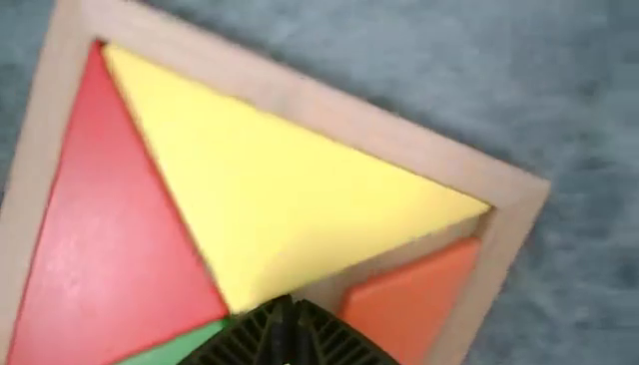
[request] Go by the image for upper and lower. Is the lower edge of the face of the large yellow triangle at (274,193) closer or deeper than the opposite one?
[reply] deeper
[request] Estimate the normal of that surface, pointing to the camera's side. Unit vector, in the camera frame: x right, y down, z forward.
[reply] x=-0.01, y=0.12, z=-0.99
